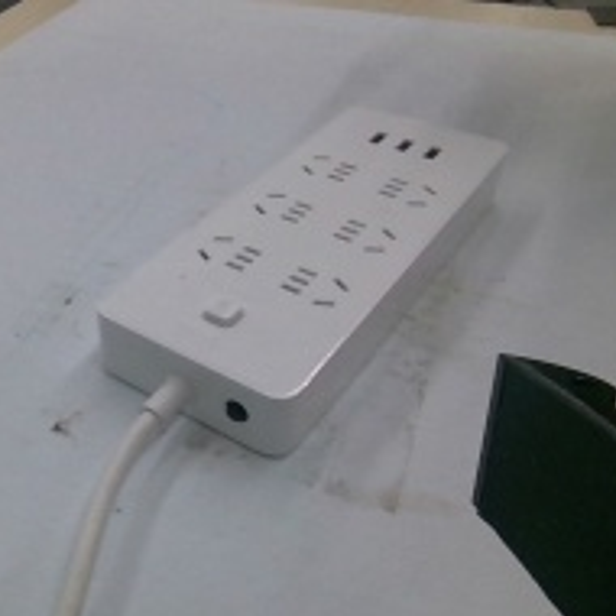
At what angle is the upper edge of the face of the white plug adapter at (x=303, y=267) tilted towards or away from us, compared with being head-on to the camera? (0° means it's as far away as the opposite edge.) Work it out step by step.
Normal (right, down, forward): (0.11, -0.78, -0.62)
Result: 55° away

